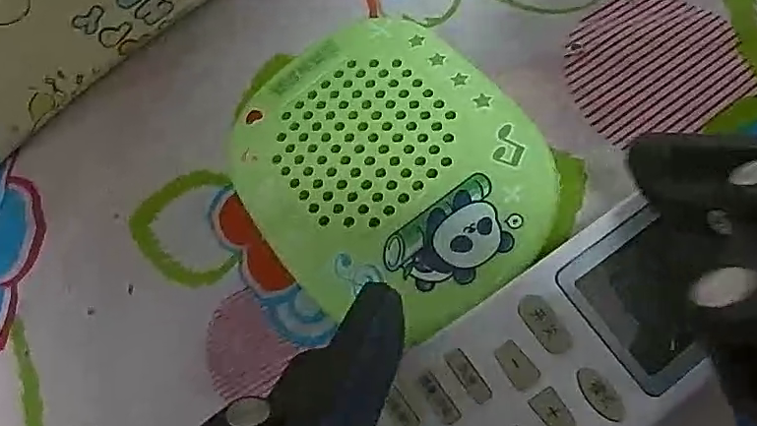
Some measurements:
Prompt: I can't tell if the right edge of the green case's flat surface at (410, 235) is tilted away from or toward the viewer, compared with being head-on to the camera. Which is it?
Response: Toward the viewer.

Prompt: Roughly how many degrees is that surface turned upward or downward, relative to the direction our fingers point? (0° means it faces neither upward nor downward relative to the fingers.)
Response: 43 degrees upward.

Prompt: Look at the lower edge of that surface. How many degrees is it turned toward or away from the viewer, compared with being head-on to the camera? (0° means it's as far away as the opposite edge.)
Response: 19 degrees toward the viewer.

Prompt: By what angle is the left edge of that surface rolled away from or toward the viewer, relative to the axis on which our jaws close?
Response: 0 degrees.

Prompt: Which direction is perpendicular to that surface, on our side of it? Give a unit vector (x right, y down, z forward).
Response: x=-0.25, y=-0.35, z=-0.90

